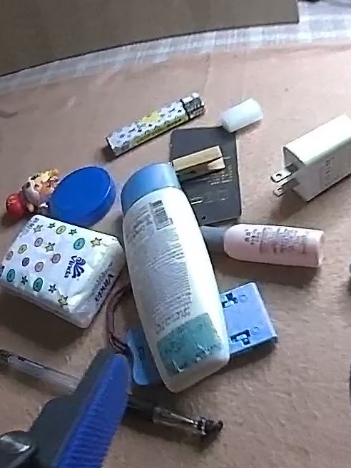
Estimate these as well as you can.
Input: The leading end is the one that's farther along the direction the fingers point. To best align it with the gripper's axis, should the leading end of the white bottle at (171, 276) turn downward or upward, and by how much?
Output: turn it 39° down
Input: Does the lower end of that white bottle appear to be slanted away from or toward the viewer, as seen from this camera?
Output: toward
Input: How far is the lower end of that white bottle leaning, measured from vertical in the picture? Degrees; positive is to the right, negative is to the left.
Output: 14
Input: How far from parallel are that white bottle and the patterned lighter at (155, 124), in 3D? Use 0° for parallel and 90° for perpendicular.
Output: 78°
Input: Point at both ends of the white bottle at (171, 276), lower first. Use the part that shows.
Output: (200, 385) and (146, 165)
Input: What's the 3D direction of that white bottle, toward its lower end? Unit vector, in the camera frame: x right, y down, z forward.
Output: (0.20, 0.76, -0.61)
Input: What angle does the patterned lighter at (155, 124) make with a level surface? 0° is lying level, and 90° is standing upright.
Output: 0°
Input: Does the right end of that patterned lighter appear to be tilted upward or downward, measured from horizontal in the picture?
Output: up
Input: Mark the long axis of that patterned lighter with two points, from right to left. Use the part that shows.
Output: (202, 100) and (109, 148)
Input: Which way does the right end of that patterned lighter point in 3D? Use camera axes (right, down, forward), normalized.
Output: (0.88, -0.48, 0.03)
